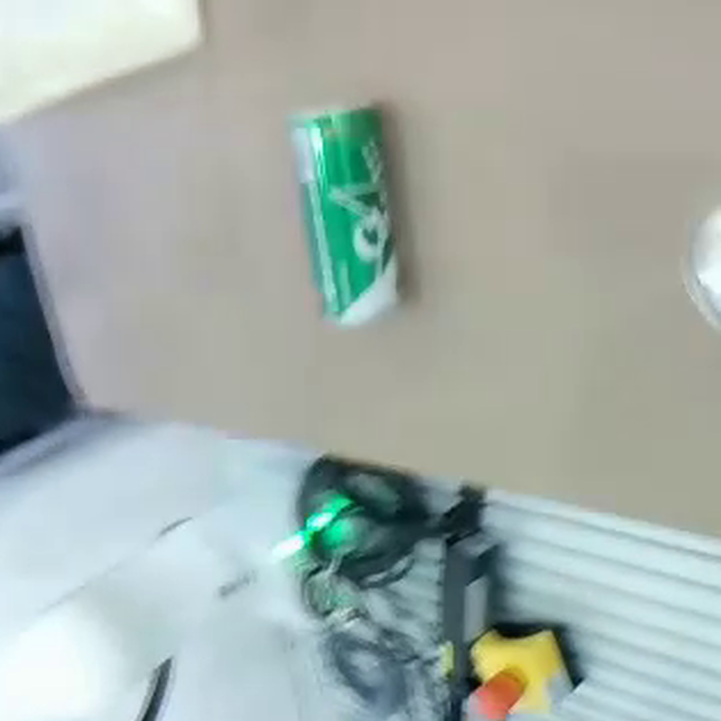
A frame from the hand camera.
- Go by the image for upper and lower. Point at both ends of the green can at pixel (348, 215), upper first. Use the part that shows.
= (340, 107) and (357, 322)
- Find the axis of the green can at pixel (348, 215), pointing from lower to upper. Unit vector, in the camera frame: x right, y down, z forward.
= (-0.10, -0.96, -0.26)
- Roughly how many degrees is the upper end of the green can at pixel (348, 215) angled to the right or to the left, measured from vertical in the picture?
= 5° to the left
